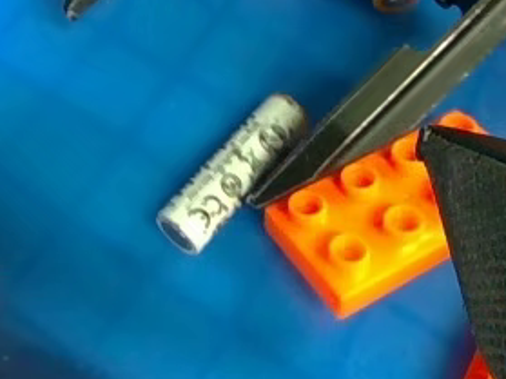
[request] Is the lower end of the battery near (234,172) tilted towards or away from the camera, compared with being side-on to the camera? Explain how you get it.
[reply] Ends: lower (172,241); upper (296,102)
Axis, upper to lower (right, down, forward): (-0.60, 0.70, -0.38)
Result: Towards the camera.
